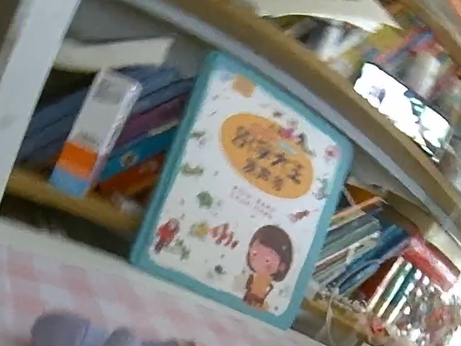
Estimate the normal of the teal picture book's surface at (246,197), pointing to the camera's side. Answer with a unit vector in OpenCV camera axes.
[0.51, -0.05, -0.86]
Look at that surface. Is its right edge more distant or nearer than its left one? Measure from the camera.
More distant
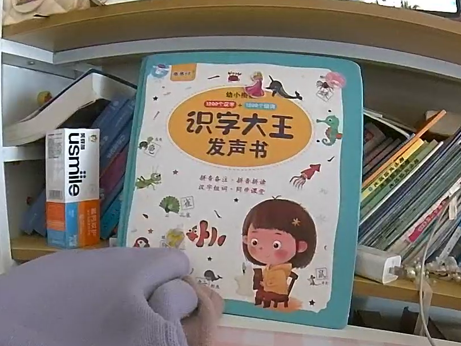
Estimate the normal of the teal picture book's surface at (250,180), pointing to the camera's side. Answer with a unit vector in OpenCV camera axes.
[-0.15, -0.28, -0.95]
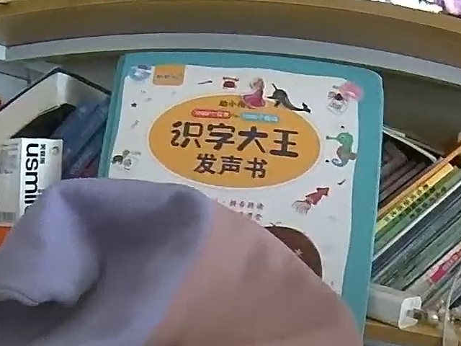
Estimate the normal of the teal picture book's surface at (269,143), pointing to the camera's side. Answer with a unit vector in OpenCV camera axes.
[-0.10, -0.33, -0.94]
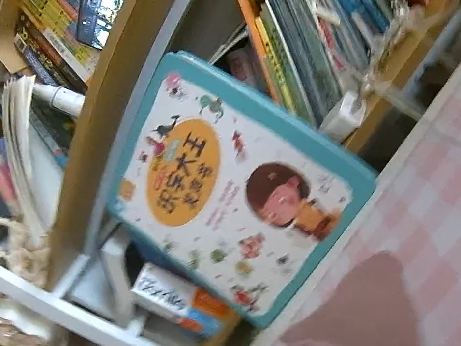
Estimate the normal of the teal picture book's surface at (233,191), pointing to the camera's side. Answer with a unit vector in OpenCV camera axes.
[-0.43, 0.19, -0.88]
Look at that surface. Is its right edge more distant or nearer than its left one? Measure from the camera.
Nearer
